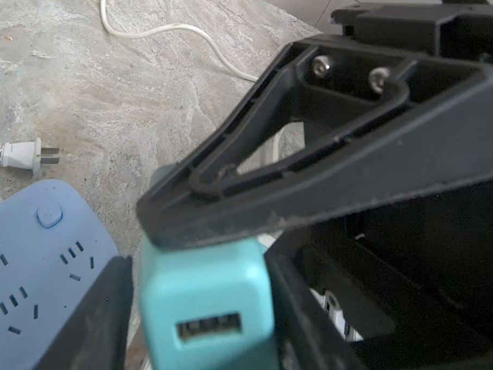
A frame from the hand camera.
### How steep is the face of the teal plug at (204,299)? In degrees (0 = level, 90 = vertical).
58°.

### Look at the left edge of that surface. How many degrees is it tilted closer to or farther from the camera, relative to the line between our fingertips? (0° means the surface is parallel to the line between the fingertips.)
Closer by 2°.

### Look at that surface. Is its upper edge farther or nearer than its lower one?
Nearer.

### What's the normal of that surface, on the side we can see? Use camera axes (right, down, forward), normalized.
[0.17, 0.47, -0.87]

